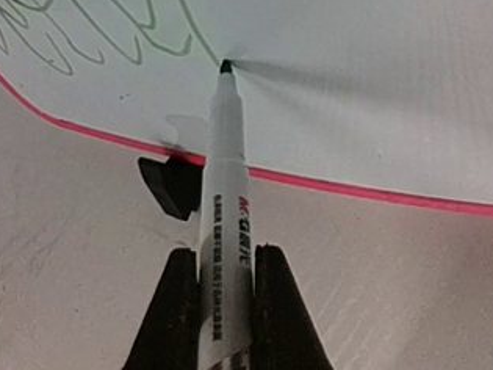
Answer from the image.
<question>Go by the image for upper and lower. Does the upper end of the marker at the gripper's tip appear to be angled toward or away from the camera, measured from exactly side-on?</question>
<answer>away from the camera</answer>
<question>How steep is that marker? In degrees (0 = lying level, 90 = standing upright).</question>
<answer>27 deg</answer>
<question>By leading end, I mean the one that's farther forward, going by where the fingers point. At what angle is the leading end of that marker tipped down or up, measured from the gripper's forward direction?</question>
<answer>2 deg down</answer>
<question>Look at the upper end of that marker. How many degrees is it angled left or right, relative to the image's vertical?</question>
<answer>1 deg right</answer>
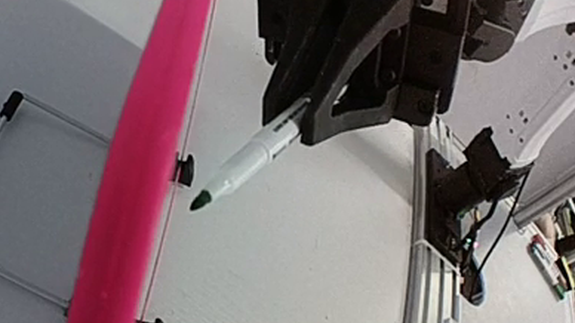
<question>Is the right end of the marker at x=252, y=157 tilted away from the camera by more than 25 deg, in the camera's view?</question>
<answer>yes</answer>
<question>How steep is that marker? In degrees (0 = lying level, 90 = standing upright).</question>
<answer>7 deg</answer>
